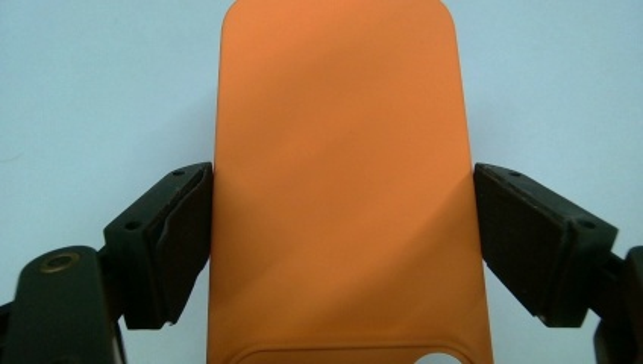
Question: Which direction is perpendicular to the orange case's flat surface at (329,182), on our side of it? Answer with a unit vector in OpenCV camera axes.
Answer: [0.03, -0.18, -0.98]

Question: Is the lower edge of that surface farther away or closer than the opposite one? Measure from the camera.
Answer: Closer

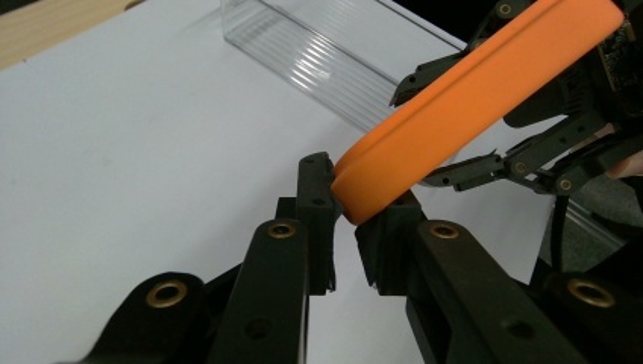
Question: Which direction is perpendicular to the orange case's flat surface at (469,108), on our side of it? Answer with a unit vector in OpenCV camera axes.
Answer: [-0.08, 0.16, -0.98]

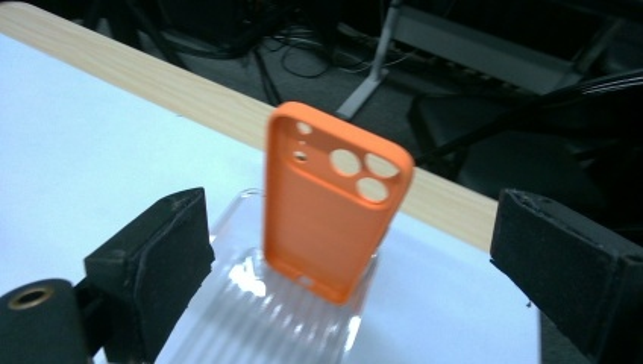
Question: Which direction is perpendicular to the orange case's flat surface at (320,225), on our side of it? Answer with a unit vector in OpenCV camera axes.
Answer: [-0.44, 0.59, -0.68]

